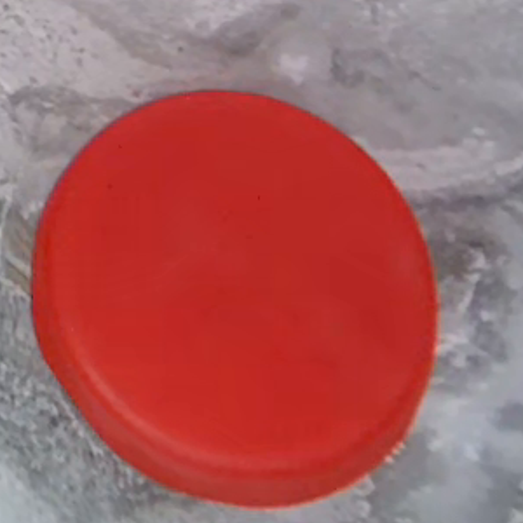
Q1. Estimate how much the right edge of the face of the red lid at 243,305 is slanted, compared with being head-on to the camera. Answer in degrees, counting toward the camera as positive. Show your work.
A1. Normal (right, down, forward): (0.11, -0.15, -0.98)
Result: -5

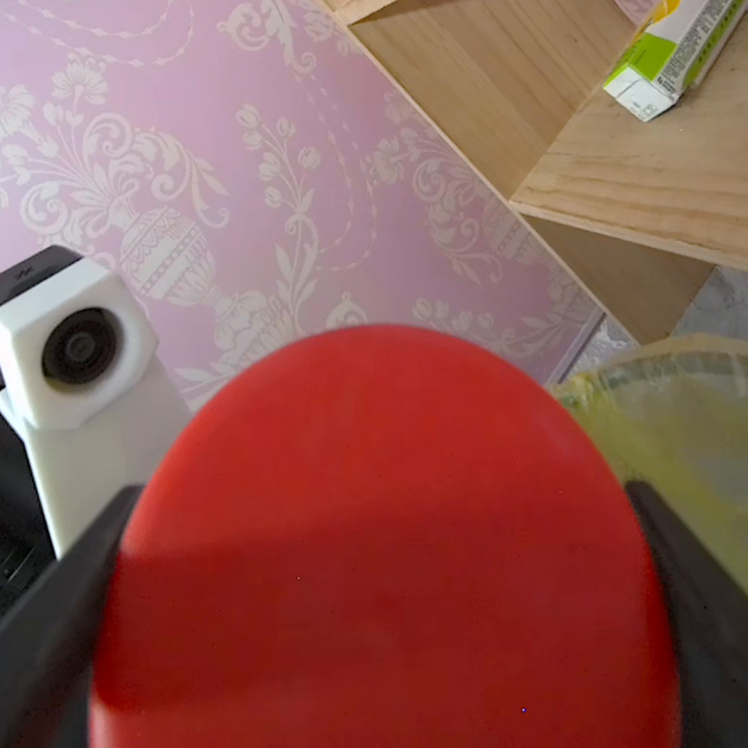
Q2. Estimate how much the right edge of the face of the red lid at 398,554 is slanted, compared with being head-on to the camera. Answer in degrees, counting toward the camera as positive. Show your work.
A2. Normal (right, down, forward): (0.02, -0.26, -0.97)
Result: -3

